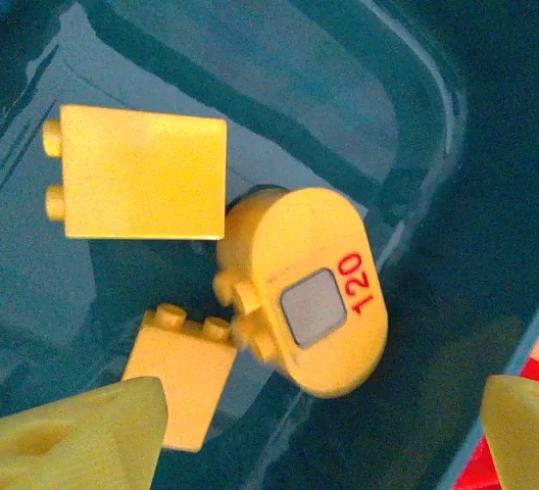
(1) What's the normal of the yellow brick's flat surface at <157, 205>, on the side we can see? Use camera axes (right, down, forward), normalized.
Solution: [0.18, 0.12, -0.98]
